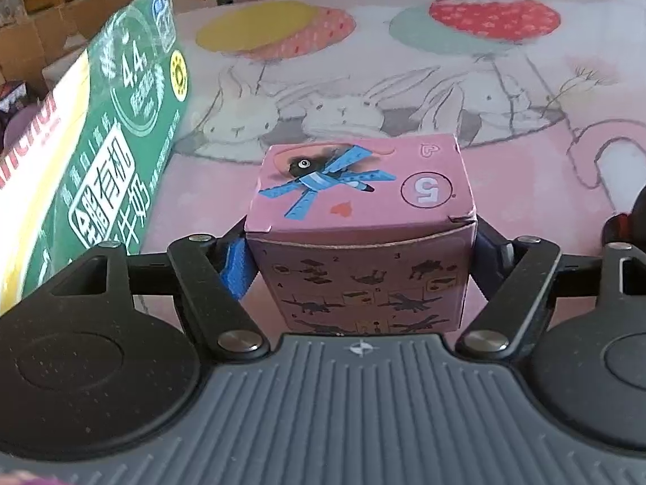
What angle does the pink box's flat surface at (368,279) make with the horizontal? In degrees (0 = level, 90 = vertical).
84°
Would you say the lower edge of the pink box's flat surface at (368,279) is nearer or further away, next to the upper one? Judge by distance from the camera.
further away
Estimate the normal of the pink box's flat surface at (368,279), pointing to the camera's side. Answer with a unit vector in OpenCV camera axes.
[-0.11, 0.71, -0.69]
